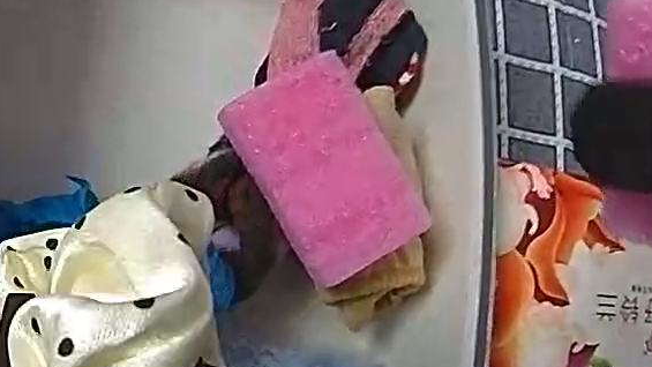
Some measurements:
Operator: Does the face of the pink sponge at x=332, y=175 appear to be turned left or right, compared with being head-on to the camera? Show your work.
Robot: Normal (right, down, forward): (0.23, -0.12, -0.97)
Result: right
